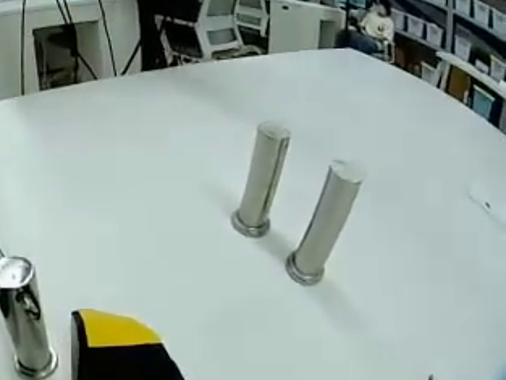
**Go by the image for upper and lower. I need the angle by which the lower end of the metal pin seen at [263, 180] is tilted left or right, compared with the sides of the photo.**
left by 14 degrees

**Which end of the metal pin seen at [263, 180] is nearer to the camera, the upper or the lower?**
the upper end

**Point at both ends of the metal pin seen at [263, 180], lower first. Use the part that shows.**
[246, 236] and [275, 123]

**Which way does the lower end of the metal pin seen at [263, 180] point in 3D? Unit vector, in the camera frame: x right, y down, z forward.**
(-0.23, 0.82, 0.52)

